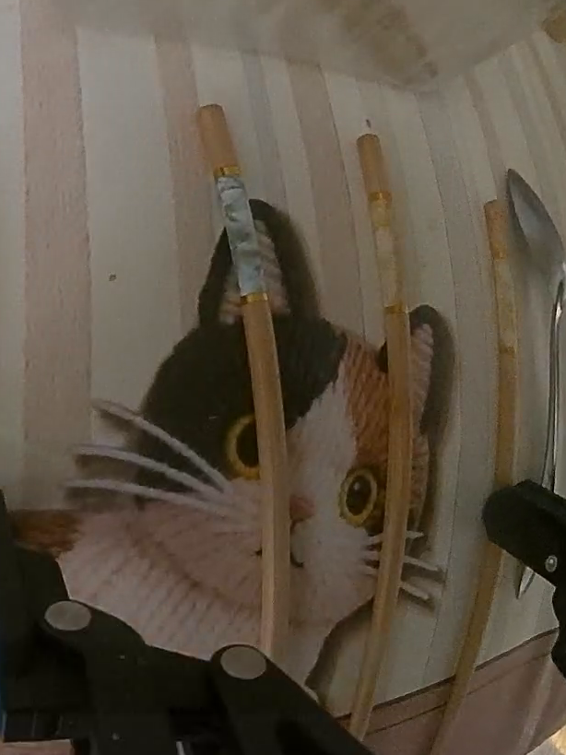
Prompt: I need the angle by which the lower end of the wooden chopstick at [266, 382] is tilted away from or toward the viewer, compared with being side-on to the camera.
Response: Away by 2°.

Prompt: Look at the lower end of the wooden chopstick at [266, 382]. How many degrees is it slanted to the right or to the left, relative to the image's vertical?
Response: Right by 7°.

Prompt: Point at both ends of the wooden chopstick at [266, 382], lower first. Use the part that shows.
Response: [272, 664] and [208, 105]

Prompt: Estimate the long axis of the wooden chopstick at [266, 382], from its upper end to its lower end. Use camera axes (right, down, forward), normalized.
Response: x=0.13, y=0.99, z=0.02

